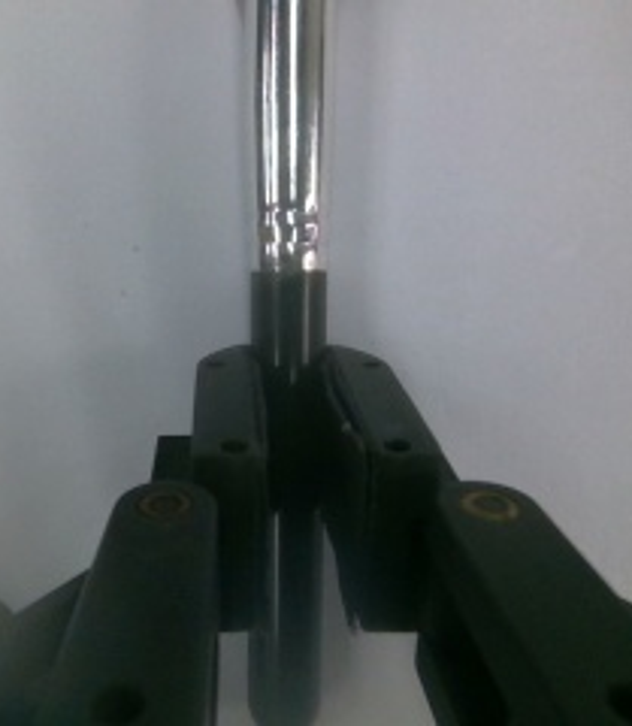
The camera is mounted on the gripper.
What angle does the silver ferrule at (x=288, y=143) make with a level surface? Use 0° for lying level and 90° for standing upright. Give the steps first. Ends: upper (x=288, y=0); lower (x=288, y=270)
Axis, lower to upper (right, down, forward): [0.00, -1.00, -0.02]
Up: [0.02, 0.05, -1.00]
Result: 2°
